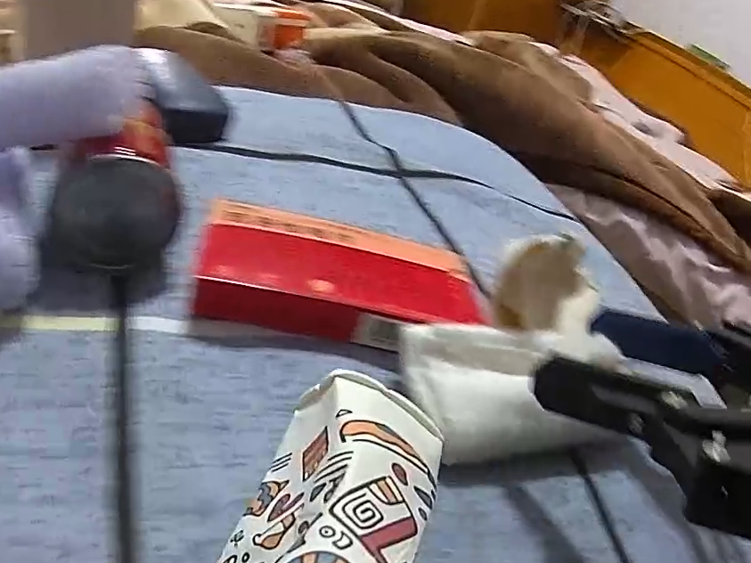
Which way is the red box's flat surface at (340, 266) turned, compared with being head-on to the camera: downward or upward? up
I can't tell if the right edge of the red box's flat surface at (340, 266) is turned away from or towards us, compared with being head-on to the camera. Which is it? away
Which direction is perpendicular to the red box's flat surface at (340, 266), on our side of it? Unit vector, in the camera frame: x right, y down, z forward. [0.32, -0.77, -0.55]
